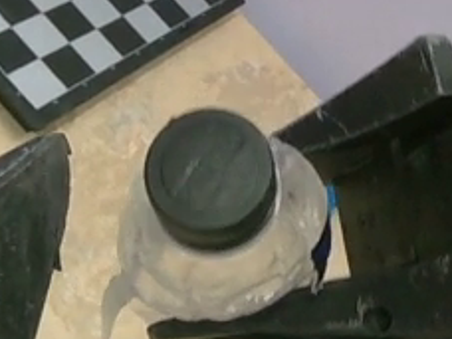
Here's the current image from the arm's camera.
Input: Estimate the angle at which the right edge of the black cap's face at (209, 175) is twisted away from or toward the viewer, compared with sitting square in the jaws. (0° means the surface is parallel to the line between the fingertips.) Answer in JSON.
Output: {"direction": "away", "degrees": 10}
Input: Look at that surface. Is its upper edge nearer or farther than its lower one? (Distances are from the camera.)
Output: farther
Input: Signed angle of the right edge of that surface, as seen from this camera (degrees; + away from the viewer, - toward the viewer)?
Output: 3
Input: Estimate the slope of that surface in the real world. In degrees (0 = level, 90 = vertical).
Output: 32°
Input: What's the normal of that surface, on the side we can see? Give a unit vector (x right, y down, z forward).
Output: [0.08, -0.17, -0.98]
